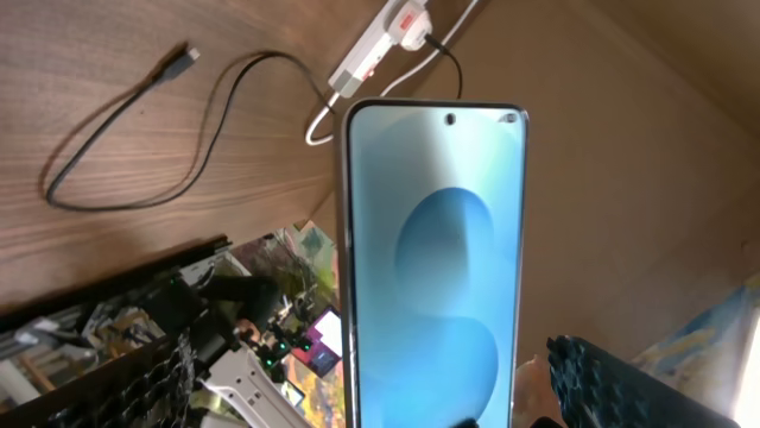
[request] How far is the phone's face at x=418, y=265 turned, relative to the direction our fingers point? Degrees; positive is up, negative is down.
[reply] 16
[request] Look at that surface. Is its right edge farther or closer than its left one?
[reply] Farther.
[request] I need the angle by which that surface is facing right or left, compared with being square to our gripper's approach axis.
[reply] Right by 29 deg.
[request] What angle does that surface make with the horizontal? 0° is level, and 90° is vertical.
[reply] 58 deg.
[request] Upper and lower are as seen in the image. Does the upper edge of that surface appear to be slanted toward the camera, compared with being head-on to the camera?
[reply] Yep.
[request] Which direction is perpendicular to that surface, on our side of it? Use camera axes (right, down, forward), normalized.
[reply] [0.48, 0.15, -0.87]
